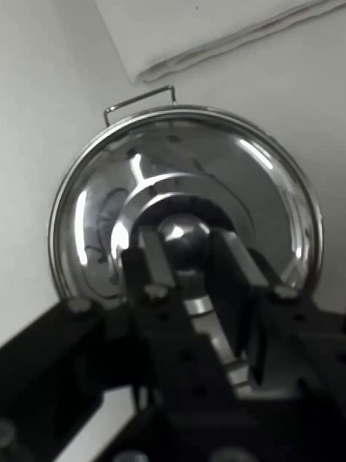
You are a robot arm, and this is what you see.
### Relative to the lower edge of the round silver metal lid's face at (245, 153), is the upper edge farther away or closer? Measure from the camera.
farther away

